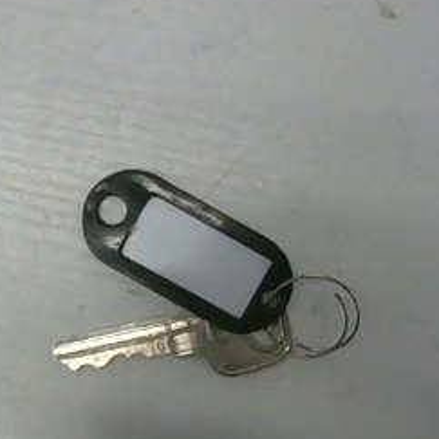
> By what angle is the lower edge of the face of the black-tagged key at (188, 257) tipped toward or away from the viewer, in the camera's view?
toward the viewer by 2°
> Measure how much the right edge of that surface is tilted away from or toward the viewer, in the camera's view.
toward the viewer by 3°
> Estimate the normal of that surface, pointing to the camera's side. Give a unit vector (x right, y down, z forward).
(-0.01, -0.08, -1.00)
